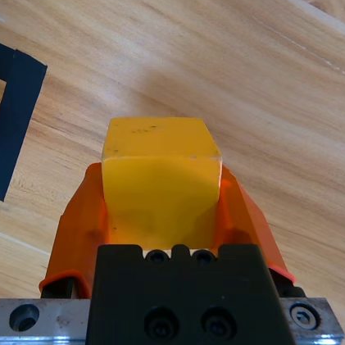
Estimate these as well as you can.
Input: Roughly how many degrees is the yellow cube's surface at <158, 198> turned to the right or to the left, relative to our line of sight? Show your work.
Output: Normal (right, down, forward): (0.07, 0.48, -0.88)
Result: to the right by 2°
